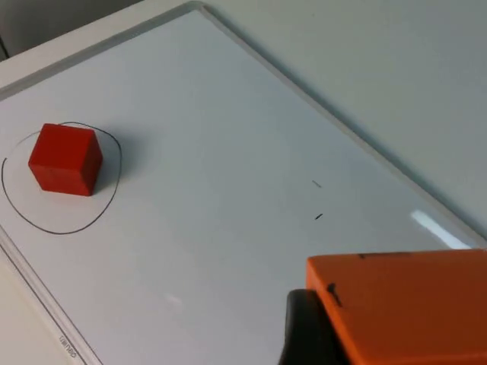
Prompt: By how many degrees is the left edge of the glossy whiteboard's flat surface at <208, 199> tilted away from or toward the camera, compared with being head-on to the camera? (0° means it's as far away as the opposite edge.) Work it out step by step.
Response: Normal (right, down, forward): x=0.09, y=-0.55, z=-0.83
Result: toward by 2 degrees

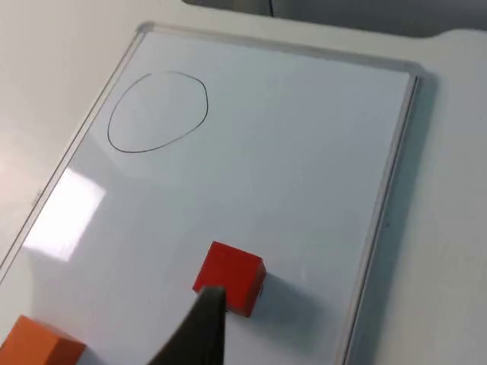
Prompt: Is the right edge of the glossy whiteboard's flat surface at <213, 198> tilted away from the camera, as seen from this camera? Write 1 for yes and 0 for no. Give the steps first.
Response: Normal (right, down, forward): x=-0.19, y=-0.45, z=-0.87
Result: 0

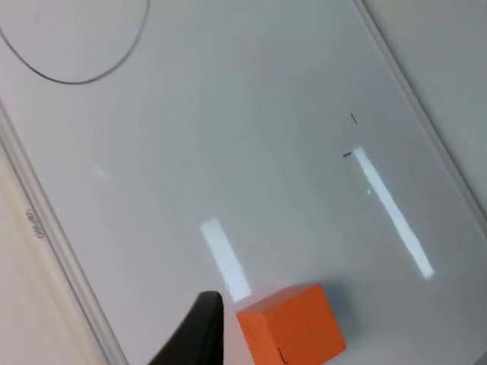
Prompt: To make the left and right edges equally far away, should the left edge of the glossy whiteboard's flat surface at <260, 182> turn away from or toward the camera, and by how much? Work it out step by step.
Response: Normal (right, down, forward): x=0.37, y=-0.32, z=-0.87
Result: turn it away from the camera by 25 degrees

